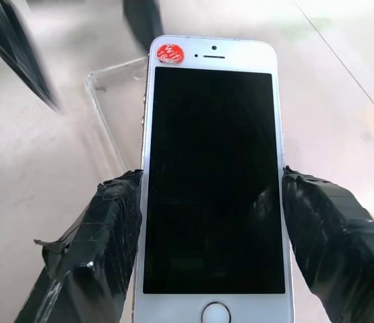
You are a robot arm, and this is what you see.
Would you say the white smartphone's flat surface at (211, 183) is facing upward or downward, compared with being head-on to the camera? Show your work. Normal (right, down, forward): [0.06, -0.27, -0.96]
Result: Upward.
